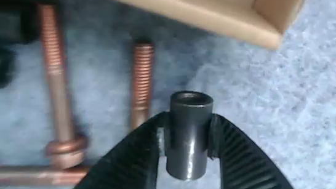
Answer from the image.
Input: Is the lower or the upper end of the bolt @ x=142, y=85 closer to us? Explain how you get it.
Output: Ends: upper x=146, y=42; lower x=138, y=129
Axis, lower to upper (right, down, forward): (0.10, -0.93, -0.35)
Result: Upper
